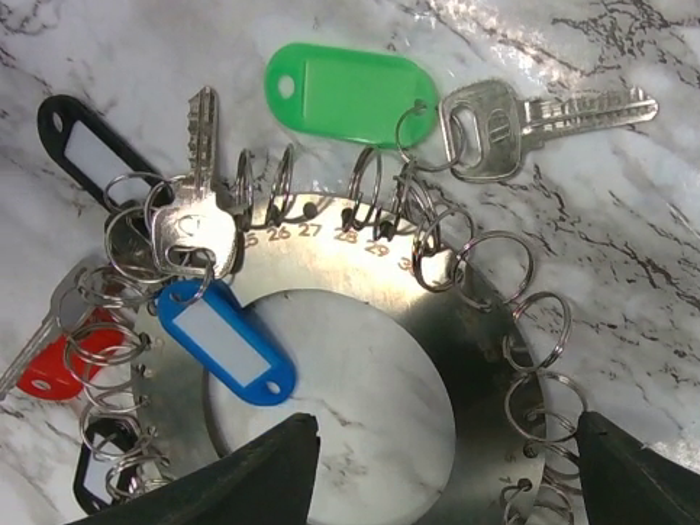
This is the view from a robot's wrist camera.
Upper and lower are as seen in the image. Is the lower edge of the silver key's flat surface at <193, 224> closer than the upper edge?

yep

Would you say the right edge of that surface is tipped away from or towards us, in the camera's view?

towards us

